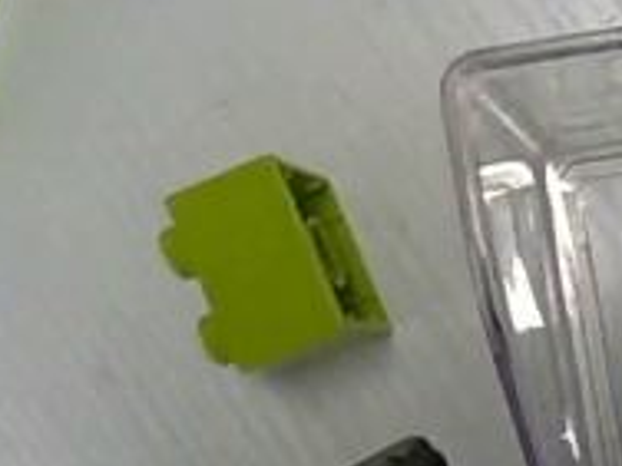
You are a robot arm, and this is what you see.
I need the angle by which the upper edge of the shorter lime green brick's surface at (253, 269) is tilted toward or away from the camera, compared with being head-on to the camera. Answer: 4 deg away from the camera
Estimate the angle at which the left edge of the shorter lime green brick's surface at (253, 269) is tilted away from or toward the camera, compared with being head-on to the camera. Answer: 20 deg away from the camera
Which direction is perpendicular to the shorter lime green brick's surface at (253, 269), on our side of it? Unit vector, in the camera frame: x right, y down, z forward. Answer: (-0.30, -0.08, -0.95)
